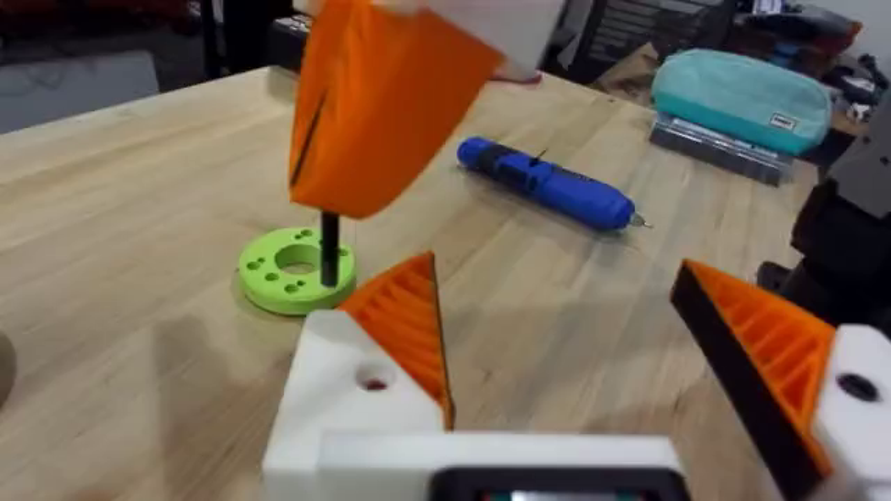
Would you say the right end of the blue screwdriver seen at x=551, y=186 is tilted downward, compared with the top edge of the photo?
yes
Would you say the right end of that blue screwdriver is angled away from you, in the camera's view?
no
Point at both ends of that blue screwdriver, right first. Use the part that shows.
x=649, y=226 and x=459, y=148
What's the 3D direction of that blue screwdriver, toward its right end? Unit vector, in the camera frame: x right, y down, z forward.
(0.82, 0.42, -0.39)
